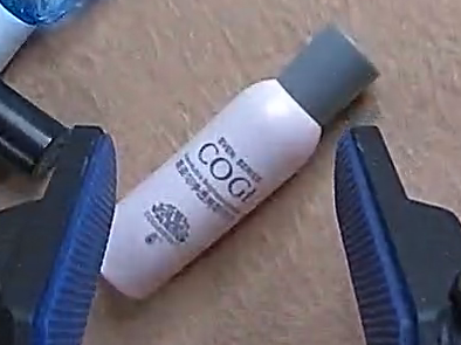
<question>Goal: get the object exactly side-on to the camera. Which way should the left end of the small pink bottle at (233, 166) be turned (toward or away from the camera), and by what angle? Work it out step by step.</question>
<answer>Ends: left (106, 282); right (356, 45)
Axis, right to left (right, down, forward): [-0.72, 0.69, 0.11]
Result: turn it 6 degrees toward the camera</answer>
